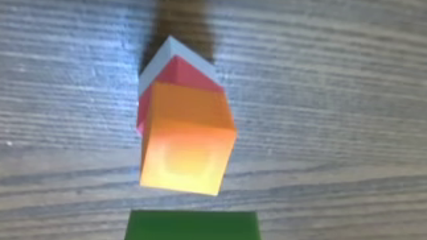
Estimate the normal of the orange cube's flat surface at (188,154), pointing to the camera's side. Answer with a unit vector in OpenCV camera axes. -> [0.20, 0.43, -0.88]
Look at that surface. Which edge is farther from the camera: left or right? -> Right.
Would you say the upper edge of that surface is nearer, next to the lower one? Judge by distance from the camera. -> Yes.
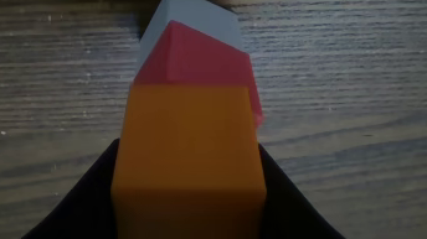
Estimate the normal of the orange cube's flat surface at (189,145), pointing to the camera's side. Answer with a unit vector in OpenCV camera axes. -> [0.10, -0.59, -0.80]
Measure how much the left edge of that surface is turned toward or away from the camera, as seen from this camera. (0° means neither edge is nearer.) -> 4 degrees toward.
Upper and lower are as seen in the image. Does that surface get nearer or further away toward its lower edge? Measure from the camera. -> Nearer.
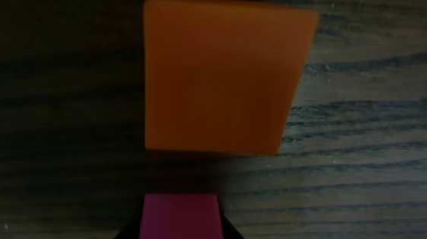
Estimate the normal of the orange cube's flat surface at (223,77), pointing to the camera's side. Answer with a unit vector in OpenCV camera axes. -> [0.10, 0.45, -0.89]
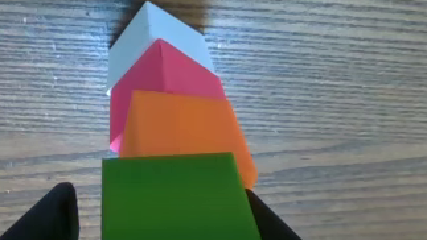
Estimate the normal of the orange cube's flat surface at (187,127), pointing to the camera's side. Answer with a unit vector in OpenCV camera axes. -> [0.35, -0.72, -0.61]
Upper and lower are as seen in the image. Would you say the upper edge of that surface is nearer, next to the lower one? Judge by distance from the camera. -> No.
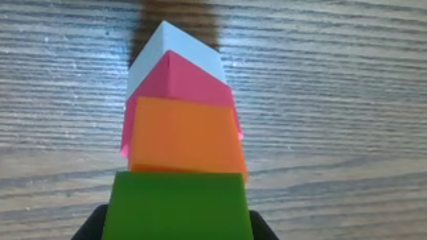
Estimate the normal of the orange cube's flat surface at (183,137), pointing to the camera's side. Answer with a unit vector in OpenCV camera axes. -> [0.20, -0.77, -0.61]
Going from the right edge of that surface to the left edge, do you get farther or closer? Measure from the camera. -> Closer.
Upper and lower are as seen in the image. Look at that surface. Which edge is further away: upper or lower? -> Upper.
